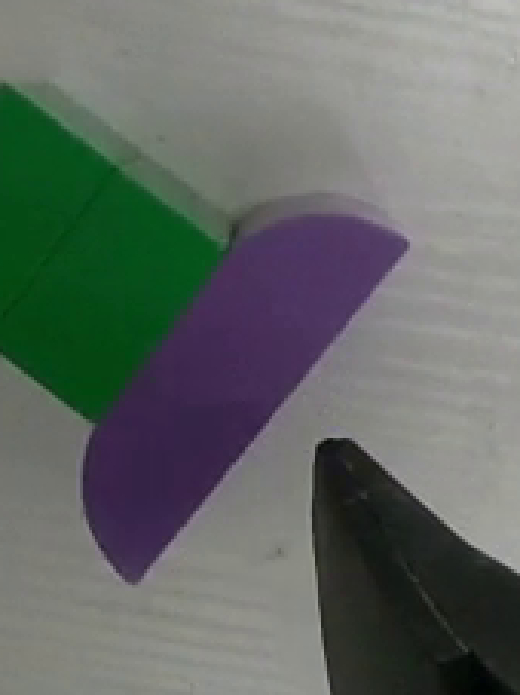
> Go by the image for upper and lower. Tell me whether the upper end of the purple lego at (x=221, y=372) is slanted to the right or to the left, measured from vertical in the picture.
Right.
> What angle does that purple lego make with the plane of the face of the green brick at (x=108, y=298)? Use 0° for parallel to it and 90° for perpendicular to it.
0 degrees.
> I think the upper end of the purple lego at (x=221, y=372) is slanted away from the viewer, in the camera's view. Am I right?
No.
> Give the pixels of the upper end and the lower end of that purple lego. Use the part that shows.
(x=355, y=199) and (x=85, y=546)
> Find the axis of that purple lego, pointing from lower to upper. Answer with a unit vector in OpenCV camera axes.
[0.61, -0.77, -0.19]
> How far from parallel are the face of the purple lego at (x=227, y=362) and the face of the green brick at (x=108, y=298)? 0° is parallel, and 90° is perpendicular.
3 degrees.
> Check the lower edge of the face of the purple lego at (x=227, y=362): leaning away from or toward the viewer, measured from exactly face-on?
Away.
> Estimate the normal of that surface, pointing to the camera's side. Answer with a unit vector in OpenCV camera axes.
[0.01, 0.25, -0.97]
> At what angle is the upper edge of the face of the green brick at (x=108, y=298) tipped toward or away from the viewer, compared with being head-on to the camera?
10 degrees toward.
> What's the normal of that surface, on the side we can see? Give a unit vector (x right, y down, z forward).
[-0.03, 0.20, -0.98]
